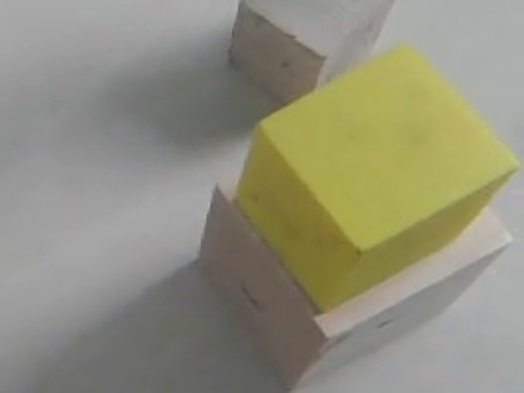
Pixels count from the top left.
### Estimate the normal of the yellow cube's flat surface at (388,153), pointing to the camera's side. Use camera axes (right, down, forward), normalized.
(0.12, -0.43, -0.90)

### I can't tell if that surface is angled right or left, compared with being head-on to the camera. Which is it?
Right.

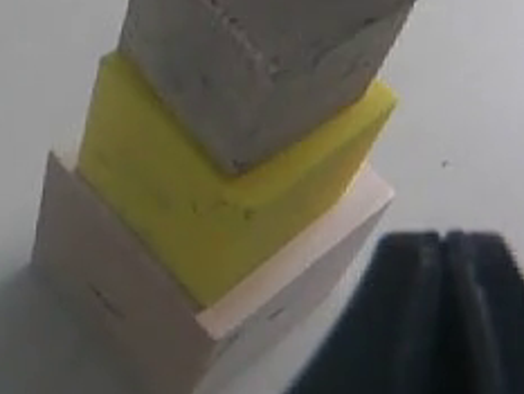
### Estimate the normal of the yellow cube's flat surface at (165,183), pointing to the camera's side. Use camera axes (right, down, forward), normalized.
(-0.70, 0.51, -0.49)

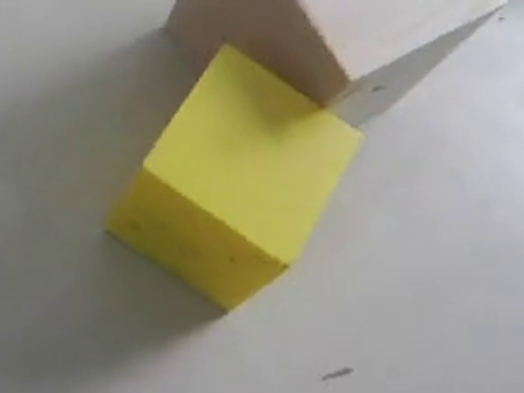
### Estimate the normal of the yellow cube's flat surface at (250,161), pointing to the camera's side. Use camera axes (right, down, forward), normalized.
(0.36, -0.38, -0.85)

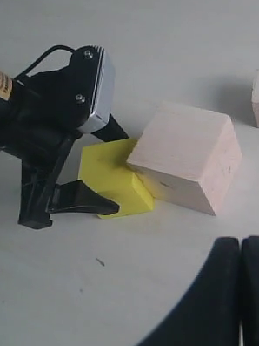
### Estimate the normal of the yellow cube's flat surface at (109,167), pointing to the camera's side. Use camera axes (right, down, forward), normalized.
(-0.41, -0.49, -0.77)

